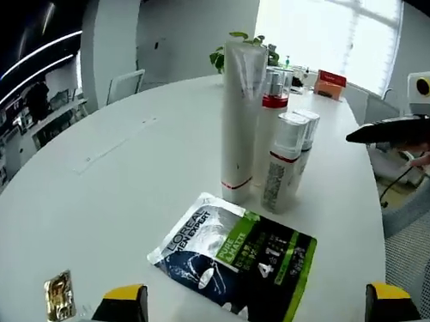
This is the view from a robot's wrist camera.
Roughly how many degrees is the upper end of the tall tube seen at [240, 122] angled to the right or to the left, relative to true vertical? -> 0 degrees
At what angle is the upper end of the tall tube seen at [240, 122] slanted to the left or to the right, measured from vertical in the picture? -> 6 degrees to the right
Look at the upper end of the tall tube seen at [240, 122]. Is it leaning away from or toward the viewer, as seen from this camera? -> toward the viewer
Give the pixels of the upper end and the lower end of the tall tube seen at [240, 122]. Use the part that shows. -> [250, 43] and [234, 203]
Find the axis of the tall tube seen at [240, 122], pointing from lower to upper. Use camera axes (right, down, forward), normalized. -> (-0.01, -0.85, -0.53)
